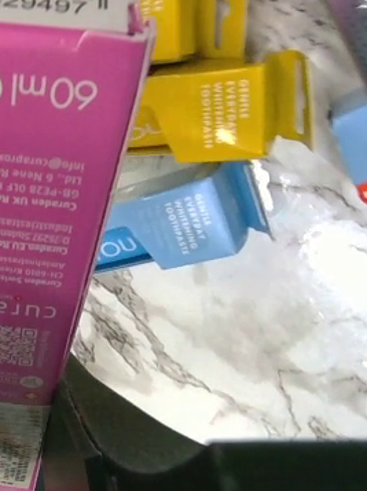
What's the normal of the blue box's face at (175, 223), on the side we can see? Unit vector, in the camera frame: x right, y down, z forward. x=-0.19, y=0.41, z=-0.89
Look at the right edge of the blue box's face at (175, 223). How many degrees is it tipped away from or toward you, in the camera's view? 12 deg toward
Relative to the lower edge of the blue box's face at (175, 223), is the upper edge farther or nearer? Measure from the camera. Nearer
